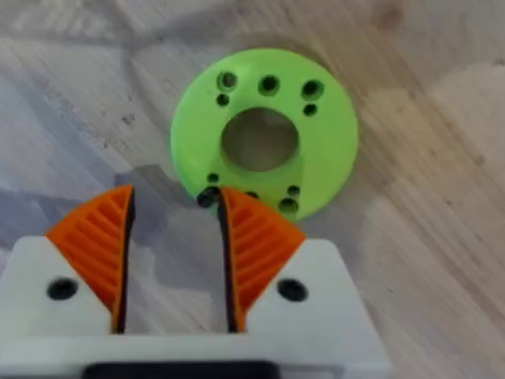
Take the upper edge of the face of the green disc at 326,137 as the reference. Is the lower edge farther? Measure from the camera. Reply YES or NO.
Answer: YES
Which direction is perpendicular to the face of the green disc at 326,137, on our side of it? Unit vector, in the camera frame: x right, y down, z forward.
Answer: (-0.02, 0.32, -0.95)
